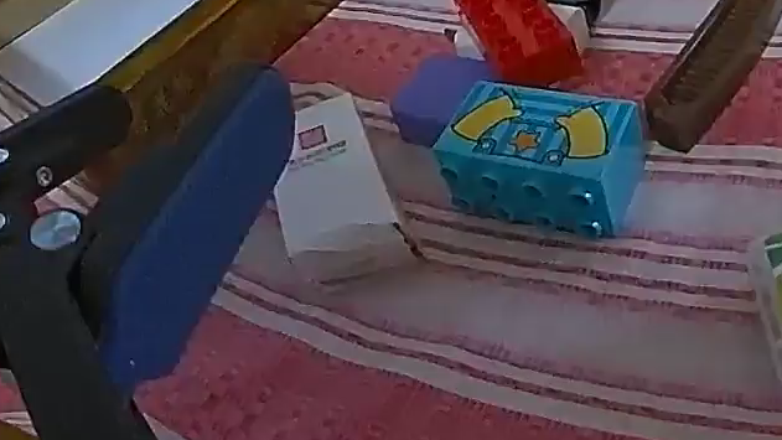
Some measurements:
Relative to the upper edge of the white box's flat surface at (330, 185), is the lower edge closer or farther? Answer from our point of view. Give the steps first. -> Normal (right, down, forward): x=-0.30, y=-0.61, z=-0.73
Result: Closer.
